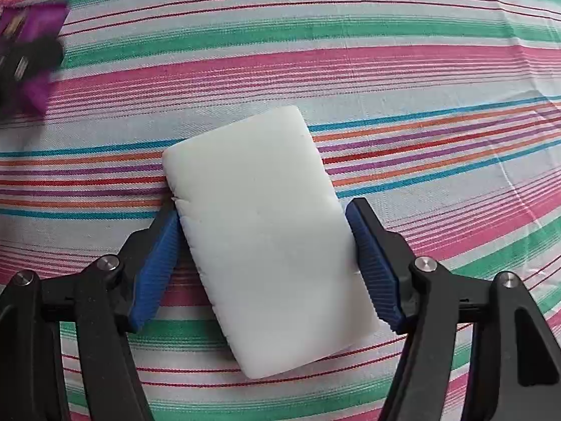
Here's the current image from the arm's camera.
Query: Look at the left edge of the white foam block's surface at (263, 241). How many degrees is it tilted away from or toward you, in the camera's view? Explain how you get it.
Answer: Normal (right, down, forward): [0.07, -0.08, -0.99]
Result: 1 deg toward
